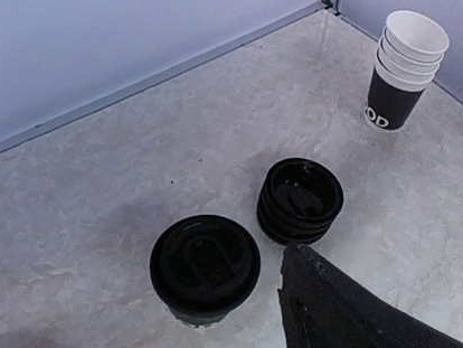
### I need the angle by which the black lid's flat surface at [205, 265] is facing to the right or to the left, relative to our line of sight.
5° to the right

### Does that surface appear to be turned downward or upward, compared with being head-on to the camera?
Upward

